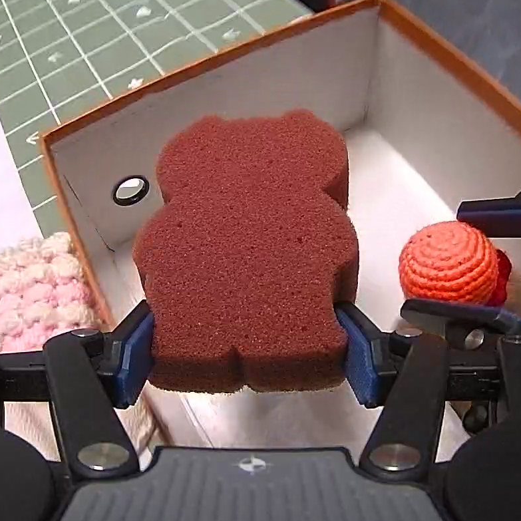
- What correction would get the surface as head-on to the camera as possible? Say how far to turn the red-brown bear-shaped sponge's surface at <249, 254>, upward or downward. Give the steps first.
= Normal (right, down, forward): [-0.09, -0.61, -0.79]
Result: turn it down by 38°
